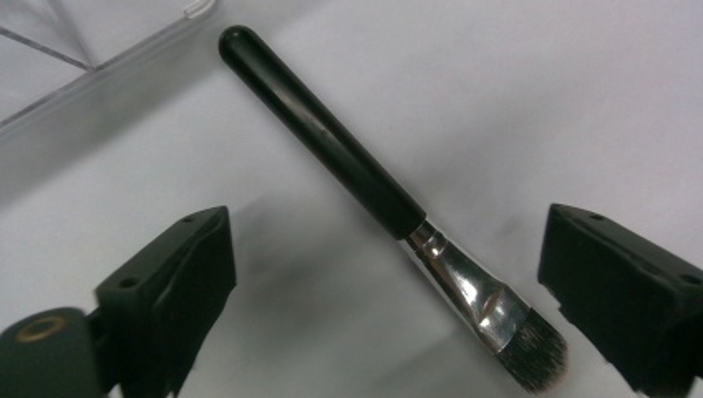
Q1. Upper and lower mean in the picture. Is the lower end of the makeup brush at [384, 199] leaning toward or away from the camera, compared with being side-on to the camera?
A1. away from the camera

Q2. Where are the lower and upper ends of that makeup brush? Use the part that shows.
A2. [557, 380] and [224, 31]

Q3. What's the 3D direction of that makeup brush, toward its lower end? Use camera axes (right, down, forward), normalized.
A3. x=0.69, y=0.72, z=0.11

